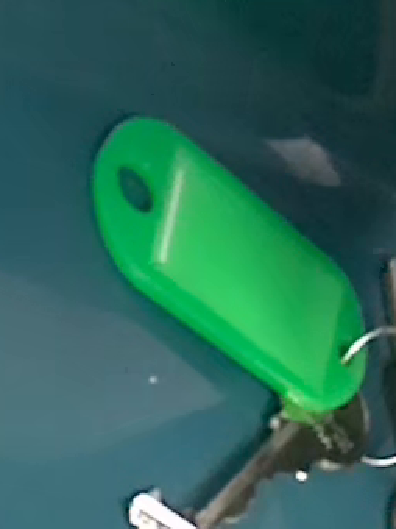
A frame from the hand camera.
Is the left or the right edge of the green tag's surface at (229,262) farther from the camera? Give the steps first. Normal (right, down, forward): x=0.59, y=-0.37, z=-0.72
Result: right
